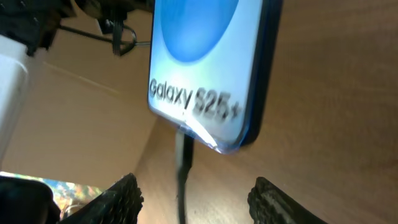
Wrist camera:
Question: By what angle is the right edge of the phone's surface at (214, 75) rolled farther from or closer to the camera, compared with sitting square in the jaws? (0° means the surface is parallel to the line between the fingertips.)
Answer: 48° closer to the camera

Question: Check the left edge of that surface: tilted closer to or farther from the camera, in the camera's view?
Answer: farther from the camera

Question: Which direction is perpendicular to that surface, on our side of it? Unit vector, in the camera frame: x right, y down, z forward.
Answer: [-0.74, -0.02, -0.68]

